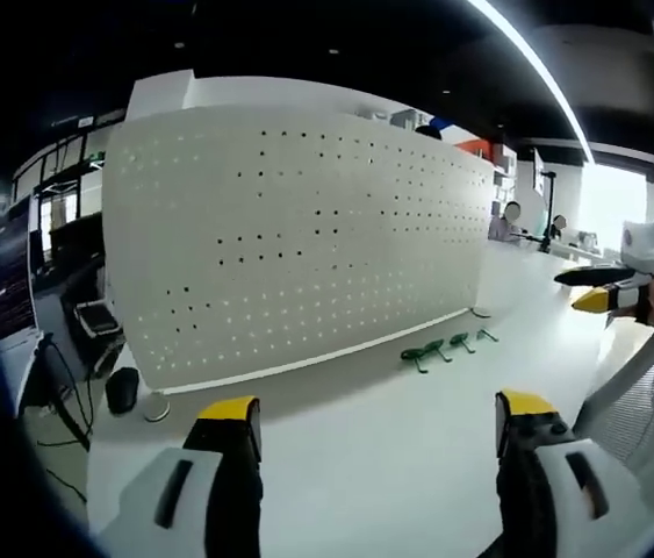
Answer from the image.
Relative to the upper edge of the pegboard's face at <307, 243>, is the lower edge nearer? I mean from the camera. No.
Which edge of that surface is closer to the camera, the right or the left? The left edge.
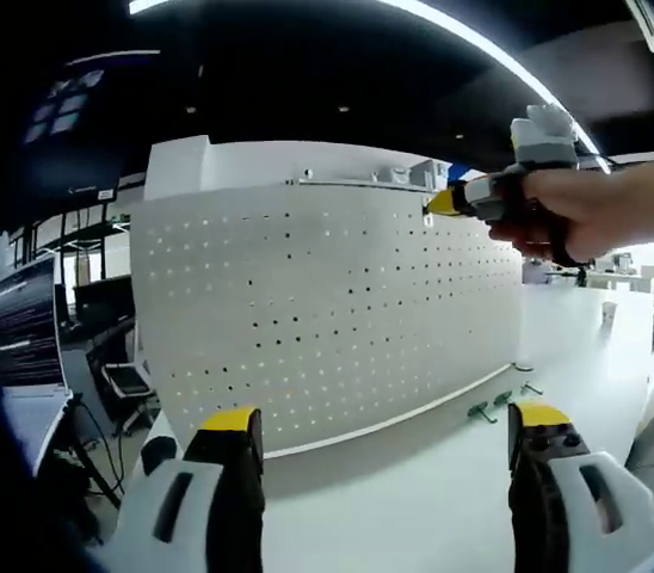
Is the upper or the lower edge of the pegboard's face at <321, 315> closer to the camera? The upper edge.
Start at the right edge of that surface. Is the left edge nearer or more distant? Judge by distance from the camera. Nearer.
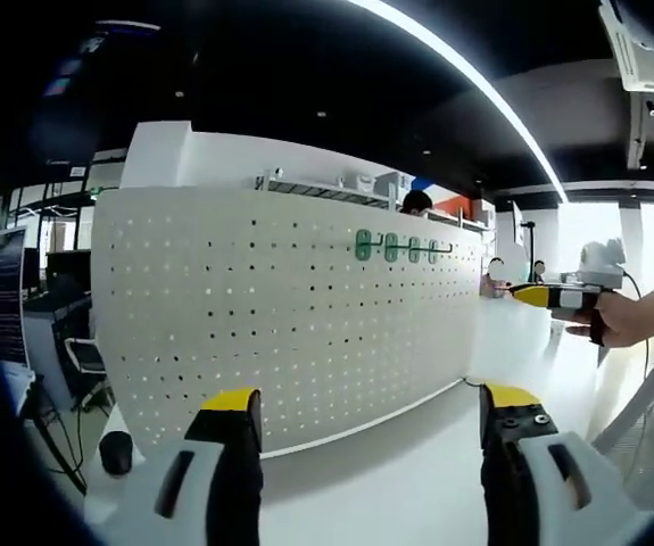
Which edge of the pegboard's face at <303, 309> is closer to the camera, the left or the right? The left edge.
